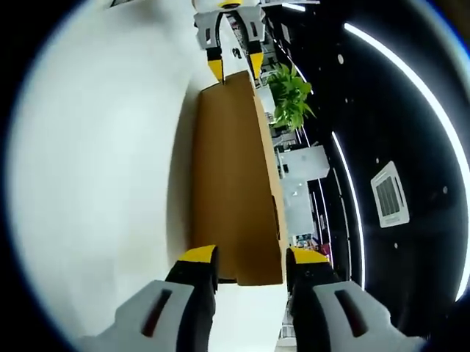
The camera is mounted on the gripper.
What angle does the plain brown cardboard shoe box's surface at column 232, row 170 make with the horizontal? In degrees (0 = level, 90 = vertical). 87°
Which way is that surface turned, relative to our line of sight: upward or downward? Up
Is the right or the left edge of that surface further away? Left
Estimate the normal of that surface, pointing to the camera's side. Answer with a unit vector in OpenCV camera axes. (-0.45, -0.32, -0.83)
